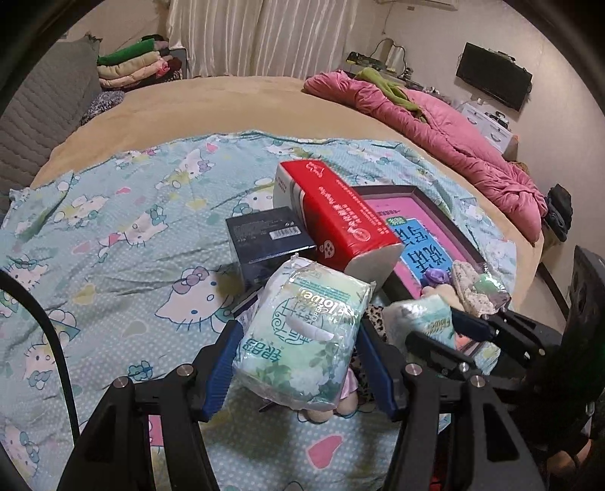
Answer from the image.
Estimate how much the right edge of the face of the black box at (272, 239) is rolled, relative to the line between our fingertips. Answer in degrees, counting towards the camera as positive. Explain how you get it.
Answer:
Normal (right, down, forward): x=0.11, y=-0.71, z=-0.70
Line between the fingertips: x=1.00, y=0.01, z=0.02
Result: -5
